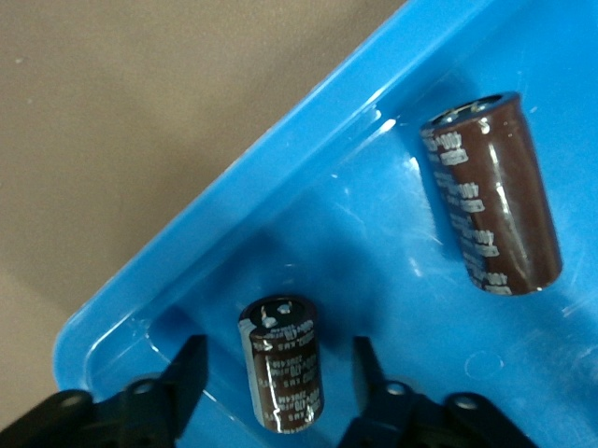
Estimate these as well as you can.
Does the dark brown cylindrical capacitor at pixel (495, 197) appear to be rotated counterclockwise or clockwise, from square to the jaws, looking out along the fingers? Counterclockwise
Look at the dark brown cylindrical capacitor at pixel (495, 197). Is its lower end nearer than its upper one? No
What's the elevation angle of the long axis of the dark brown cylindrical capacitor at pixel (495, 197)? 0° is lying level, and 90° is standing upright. 2 deg
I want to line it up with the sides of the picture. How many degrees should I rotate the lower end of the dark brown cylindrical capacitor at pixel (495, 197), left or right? Turn it 16 deg left
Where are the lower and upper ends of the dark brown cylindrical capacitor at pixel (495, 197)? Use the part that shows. (522, 294) and (468, 102)
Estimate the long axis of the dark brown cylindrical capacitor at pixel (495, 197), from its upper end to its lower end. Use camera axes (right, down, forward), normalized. (0.42, 0.86, 0.30)
